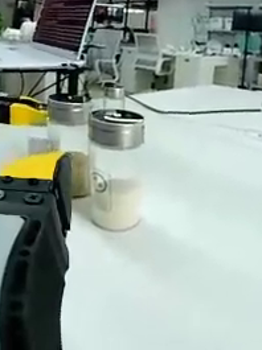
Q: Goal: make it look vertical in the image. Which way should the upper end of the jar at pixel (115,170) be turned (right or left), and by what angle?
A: turn it left by 1 degree
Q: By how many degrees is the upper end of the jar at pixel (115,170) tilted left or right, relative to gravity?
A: right by 1 degree
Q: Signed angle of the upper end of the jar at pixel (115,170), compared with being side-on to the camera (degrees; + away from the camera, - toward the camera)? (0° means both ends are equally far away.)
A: -29
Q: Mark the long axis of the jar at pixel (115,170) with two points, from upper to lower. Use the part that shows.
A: (118,109) and (115,230)
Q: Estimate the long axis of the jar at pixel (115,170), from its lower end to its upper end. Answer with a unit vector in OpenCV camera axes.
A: x=0.05, y=-0.88, z=-0.48
